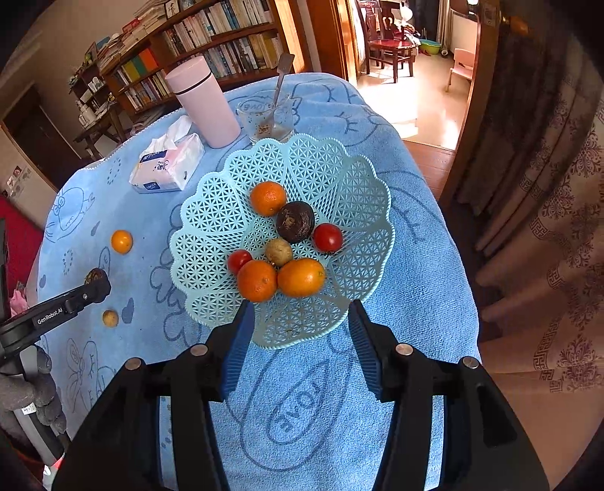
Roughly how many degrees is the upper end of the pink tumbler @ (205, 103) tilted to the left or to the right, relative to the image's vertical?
To the left by 29 degrees
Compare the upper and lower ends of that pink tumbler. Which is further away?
The lower end
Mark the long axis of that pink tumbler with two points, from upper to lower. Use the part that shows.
(182, 63) and (228, 144)
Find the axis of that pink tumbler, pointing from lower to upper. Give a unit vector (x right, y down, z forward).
x=-0.16, y=-0.38, z=-0.91
